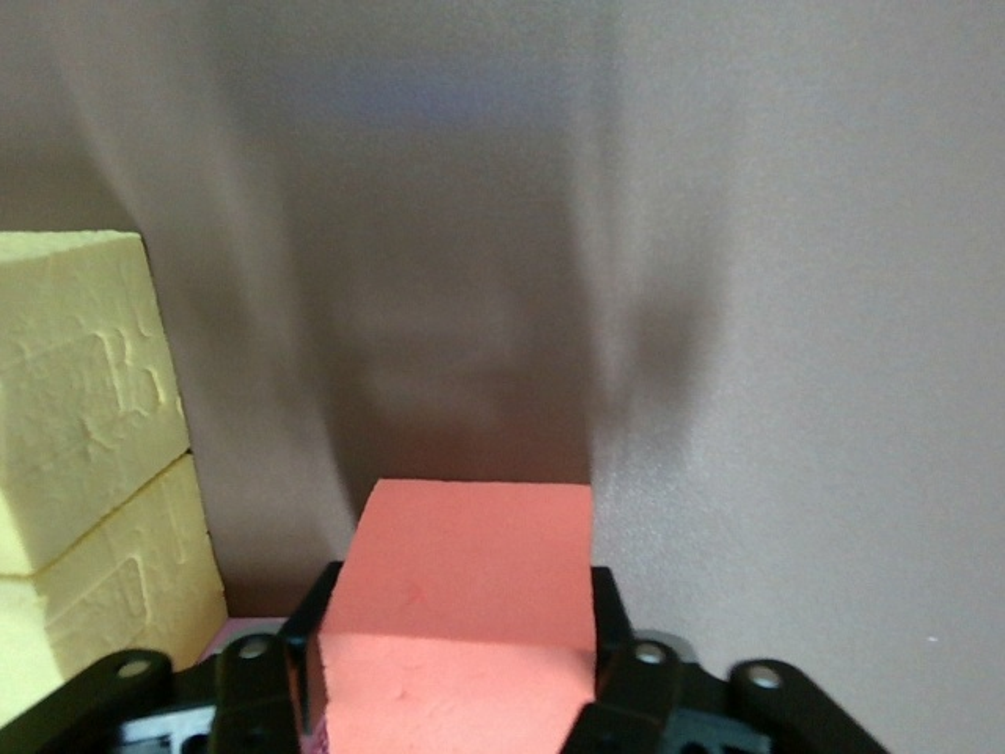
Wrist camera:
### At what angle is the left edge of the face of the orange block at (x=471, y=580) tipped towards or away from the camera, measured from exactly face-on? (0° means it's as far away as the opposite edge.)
Away from the camera by 2°

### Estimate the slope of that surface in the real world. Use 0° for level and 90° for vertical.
87°

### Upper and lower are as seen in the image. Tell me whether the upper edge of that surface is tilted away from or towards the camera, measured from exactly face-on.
Away from the camera

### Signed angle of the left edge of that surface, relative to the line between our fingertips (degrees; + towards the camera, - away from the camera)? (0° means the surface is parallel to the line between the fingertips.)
1

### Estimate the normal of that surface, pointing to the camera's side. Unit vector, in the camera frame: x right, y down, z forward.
(0.00, -0.91, -0.41)

